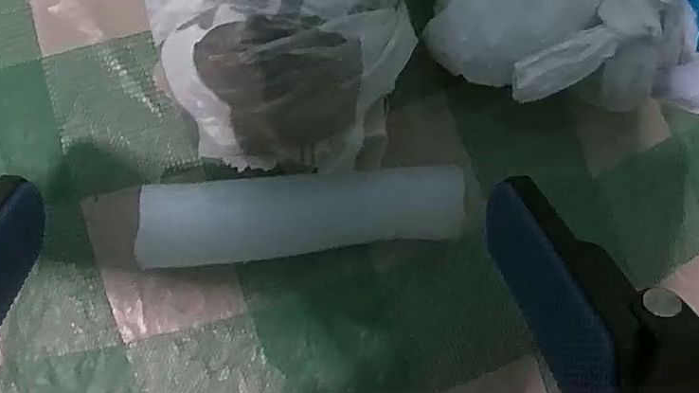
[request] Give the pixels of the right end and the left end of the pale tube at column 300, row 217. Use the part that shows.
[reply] column 465, row 192 and column 133, row 231
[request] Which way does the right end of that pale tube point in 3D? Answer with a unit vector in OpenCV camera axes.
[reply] x=0.97, y=-0.12, z=0.20
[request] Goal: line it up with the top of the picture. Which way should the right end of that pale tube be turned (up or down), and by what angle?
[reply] Turn it 7° down.
